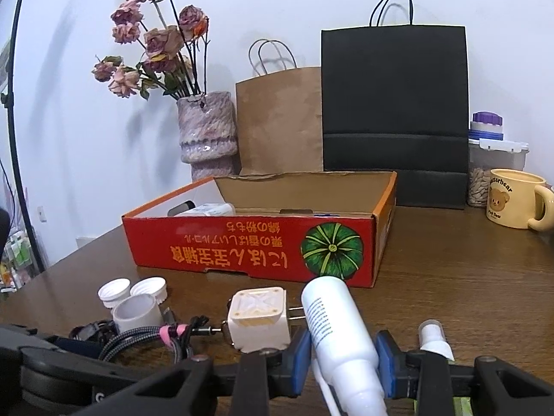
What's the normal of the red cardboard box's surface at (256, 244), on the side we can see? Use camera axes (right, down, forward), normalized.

(-0.40, 0.34, -0.85)

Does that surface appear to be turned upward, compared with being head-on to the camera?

no

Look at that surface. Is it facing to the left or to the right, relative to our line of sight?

to the left

